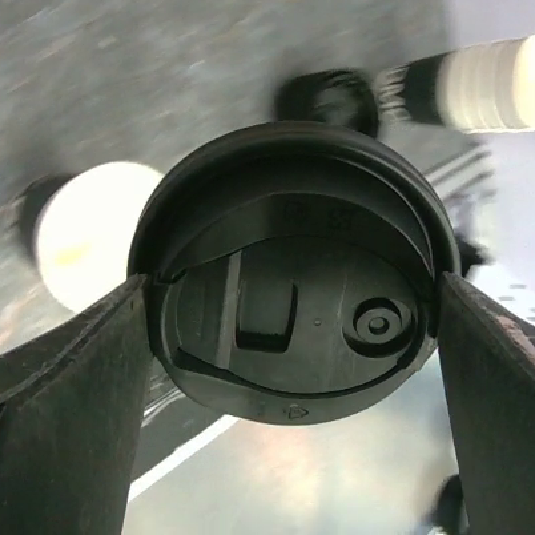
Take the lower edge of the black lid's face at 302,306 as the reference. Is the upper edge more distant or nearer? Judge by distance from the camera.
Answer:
Nearer
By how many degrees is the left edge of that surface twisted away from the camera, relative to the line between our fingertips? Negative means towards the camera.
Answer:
-2
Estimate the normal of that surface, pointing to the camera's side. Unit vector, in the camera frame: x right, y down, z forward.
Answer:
x=-0.02, y=0.44, z=-0.90
